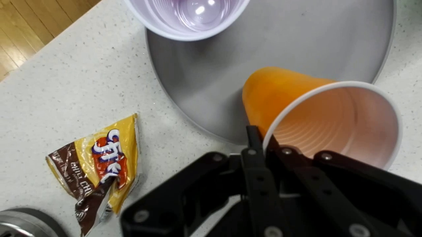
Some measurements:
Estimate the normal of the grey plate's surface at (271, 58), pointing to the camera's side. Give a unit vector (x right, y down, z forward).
[-0.03, 0.21, -0.98]
